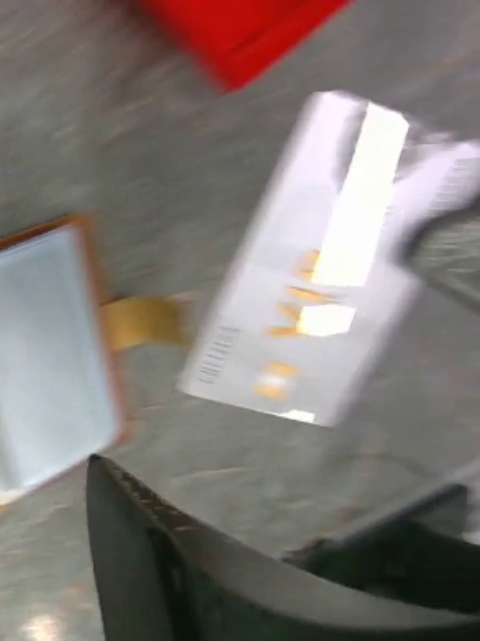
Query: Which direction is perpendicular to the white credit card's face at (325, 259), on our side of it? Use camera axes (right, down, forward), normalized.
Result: (0.42, 0.35, -0.84)
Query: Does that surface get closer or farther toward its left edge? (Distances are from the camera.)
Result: Closer.
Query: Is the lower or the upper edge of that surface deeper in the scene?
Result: The lower edge.
